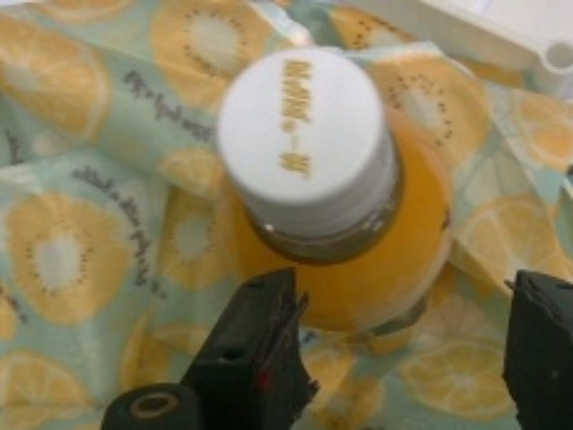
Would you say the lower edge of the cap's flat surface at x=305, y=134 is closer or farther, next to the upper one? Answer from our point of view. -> closer
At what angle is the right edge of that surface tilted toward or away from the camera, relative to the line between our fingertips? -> 2° toward
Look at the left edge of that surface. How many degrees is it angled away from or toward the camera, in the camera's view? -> 8° away
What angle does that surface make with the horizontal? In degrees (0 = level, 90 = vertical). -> 3°
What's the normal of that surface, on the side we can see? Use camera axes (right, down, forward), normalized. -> (-0.16, -0.29, -0.94)
